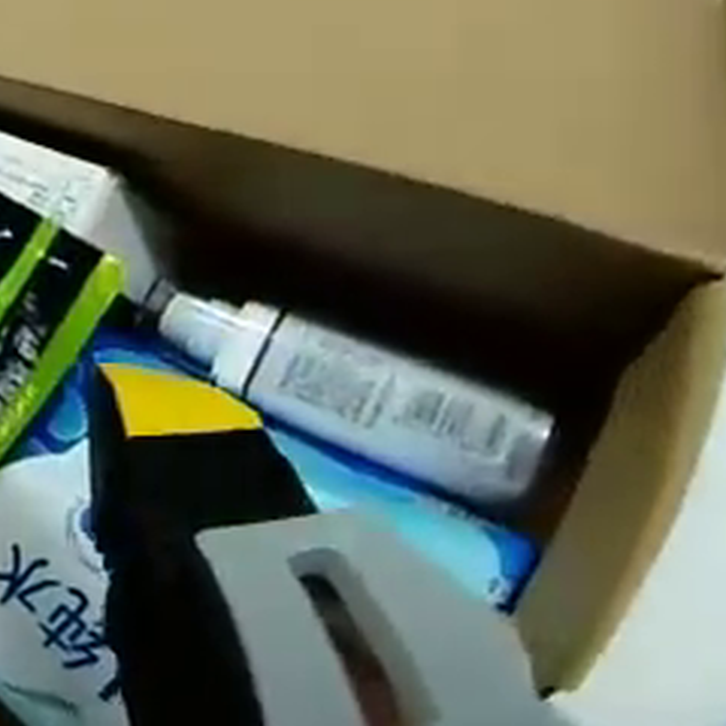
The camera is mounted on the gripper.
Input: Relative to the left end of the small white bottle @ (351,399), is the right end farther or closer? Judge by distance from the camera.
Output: closer
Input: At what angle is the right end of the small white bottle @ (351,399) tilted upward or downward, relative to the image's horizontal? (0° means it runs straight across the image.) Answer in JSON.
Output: {"direction": "down", "degrees": 25}
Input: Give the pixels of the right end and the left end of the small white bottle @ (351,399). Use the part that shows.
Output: (534,478) and (165,306)
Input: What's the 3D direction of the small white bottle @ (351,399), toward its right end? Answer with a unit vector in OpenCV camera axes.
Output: (0.89, 0.42, -0.19)
